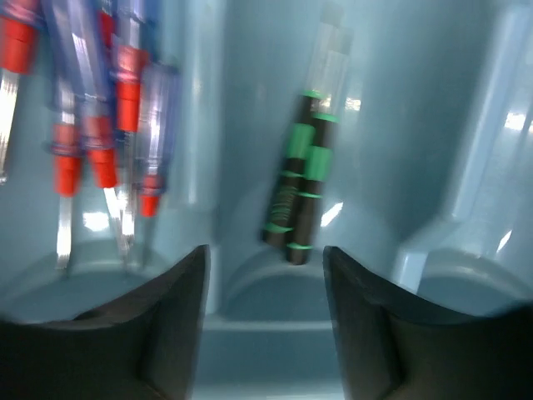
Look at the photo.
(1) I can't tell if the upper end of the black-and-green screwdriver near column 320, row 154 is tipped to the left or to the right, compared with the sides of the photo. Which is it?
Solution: To the right.
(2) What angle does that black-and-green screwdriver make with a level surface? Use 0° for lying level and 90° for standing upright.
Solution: 3°.
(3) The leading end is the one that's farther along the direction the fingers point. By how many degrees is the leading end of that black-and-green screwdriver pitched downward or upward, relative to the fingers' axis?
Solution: 58° upward.
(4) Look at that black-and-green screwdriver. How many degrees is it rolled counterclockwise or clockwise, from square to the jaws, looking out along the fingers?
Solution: 12° clockwise.
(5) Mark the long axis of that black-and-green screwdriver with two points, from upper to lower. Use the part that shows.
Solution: column 346, row 30 and column 295, row 264
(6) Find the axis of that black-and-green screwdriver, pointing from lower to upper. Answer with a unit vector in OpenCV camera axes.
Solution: (0.17, -0.95, -0.27)
